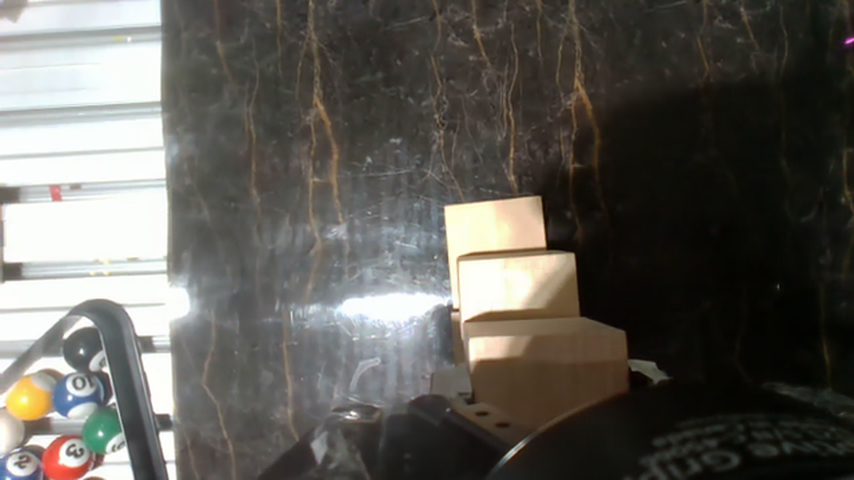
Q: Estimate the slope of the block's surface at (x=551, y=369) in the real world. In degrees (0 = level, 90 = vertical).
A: 5 degrees
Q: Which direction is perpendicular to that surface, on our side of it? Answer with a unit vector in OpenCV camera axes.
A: x=-0.08, y=-0.12, z=-0.99
